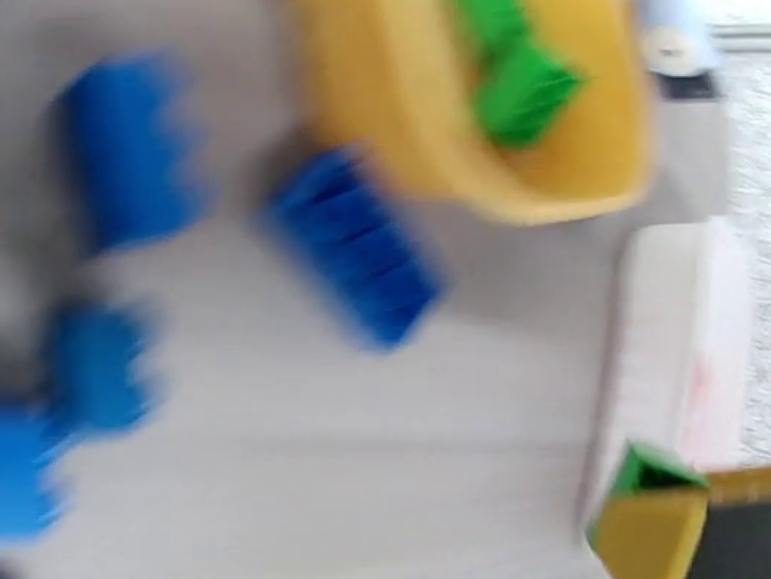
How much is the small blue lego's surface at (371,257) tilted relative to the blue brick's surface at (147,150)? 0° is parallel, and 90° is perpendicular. 8 degrees
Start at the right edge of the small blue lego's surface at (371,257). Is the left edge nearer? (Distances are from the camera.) Yep
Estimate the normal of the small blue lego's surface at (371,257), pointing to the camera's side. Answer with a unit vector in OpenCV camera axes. (0.61, 0.08, -0.79)
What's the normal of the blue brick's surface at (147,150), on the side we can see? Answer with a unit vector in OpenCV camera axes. (0.70, 0.02, -0.71)
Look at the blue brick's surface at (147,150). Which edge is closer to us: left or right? Left
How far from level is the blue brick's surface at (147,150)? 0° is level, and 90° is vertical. 1 degree
